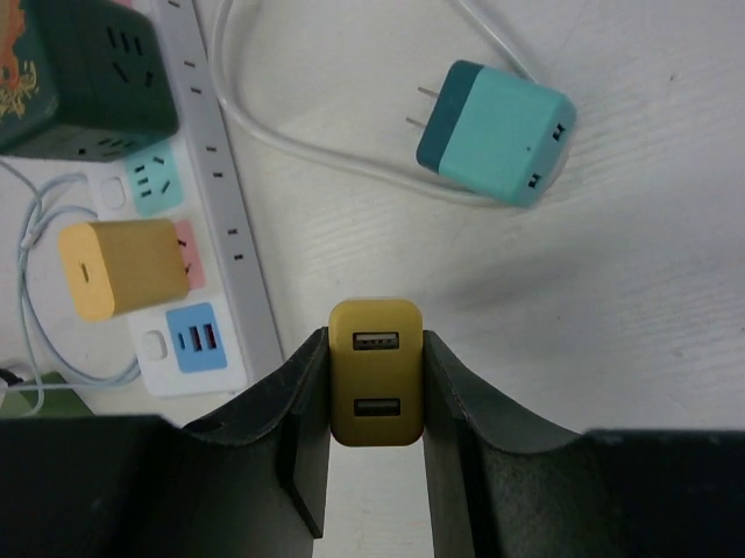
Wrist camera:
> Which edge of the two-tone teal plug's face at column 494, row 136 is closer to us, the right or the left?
the right edge
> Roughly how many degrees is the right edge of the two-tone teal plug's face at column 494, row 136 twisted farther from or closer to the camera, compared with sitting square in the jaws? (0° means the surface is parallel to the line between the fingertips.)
closer to the camera by 31 deg
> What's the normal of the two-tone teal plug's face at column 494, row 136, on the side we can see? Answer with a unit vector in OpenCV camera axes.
[-0.54, 0.09, -0.84]
